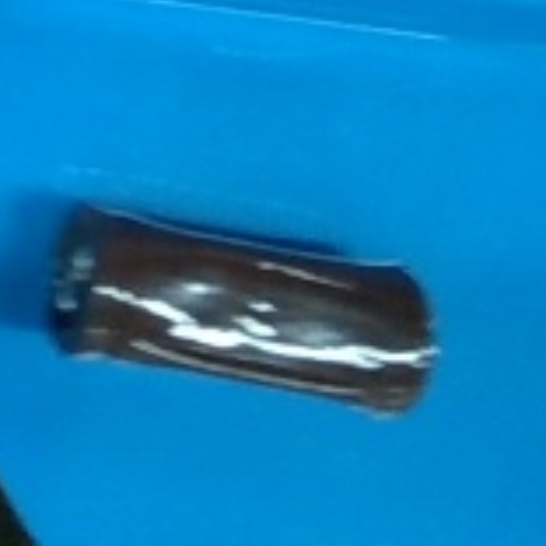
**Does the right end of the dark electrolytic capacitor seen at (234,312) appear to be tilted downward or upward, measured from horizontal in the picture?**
Down.

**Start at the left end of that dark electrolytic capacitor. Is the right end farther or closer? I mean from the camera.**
Farther.

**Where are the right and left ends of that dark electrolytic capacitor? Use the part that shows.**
(435,358) and (55,272)

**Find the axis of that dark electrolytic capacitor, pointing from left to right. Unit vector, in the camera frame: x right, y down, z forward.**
x=0.92, y=0.18, z=0.36

